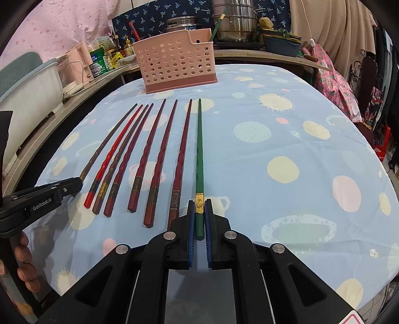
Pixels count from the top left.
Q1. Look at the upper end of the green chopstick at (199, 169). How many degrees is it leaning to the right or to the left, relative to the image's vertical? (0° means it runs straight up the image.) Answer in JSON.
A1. {"direction": "none", "degrees": 0}

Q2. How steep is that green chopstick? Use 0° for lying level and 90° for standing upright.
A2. 1 degree

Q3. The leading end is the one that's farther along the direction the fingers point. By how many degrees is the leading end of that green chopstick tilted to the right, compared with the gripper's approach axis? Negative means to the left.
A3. 0

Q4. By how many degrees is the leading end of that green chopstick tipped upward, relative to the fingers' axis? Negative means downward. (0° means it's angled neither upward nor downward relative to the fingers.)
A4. 33

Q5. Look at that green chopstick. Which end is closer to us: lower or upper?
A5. lower

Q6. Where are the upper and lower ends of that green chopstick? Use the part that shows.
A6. (199, 98) and (199, 240)

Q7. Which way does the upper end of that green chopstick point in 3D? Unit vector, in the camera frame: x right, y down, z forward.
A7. [0.00, -0.72, 0.69]

